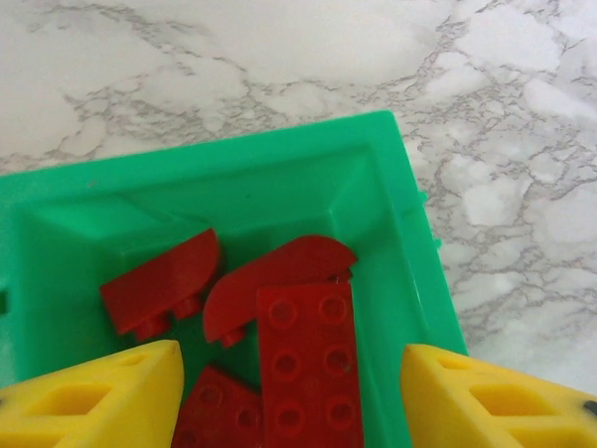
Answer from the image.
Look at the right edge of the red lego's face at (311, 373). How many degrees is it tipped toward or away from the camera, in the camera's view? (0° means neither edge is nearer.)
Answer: Away from the camera by 4°
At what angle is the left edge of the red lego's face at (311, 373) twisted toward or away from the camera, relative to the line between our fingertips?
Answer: Toward the camera by 1°
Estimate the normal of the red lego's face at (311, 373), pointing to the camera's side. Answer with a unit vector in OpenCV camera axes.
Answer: [0.03, -0.13, -0.99]
